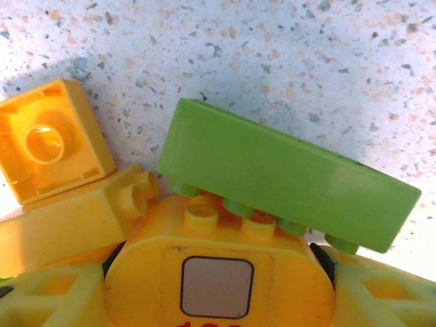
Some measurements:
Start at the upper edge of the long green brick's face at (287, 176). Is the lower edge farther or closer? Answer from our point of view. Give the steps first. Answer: Normal (right, down, forward): (-0.01, 0.20, -0.98)
Result: farther
